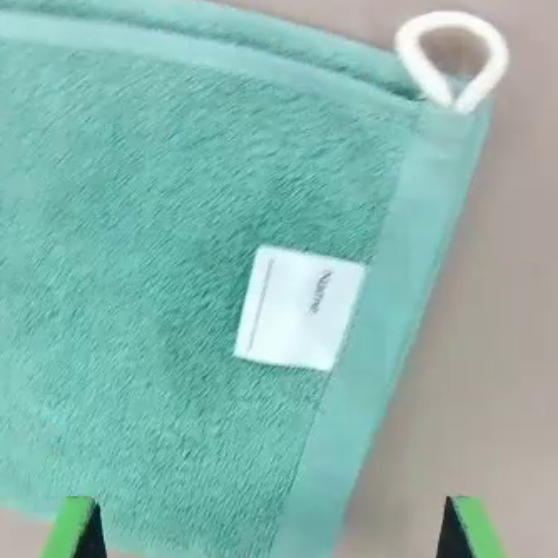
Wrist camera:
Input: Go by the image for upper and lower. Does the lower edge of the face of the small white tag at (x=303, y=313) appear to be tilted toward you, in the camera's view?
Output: No
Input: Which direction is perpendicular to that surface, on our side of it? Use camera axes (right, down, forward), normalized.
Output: x=0.01, y=0.26, z=-0.97
